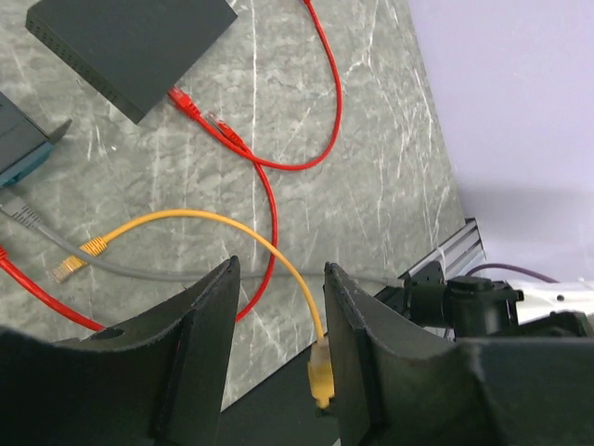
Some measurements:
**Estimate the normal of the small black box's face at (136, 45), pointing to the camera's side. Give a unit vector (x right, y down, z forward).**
x=0.65, y=-0.12, z=-0.75

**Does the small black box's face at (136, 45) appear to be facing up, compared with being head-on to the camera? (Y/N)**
Y

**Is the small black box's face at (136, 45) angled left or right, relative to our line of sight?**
right

